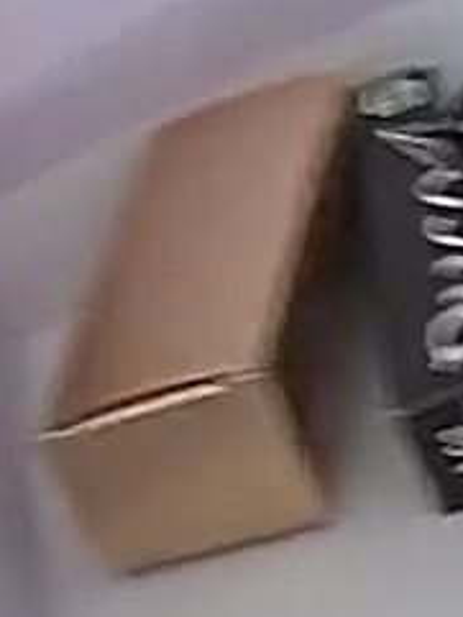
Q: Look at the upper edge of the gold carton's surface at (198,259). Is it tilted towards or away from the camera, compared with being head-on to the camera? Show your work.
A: Normal (right, down, forward): x=-0.37, y=-0.77, z=-0.51
Result: away
